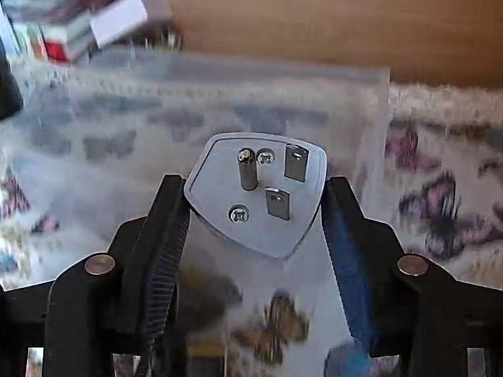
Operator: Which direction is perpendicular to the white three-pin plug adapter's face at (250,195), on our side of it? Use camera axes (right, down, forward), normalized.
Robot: [-0.03, -0.45, -0.89]
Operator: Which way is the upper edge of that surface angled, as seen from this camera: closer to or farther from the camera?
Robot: farther
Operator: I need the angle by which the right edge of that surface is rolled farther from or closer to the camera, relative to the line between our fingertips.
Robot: 2° closer
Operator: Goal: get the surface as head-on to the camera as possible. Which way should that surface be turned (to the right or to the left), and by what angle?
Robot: turn it 2° right
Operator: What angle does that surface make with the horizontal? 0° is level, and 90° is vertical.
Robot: 19°
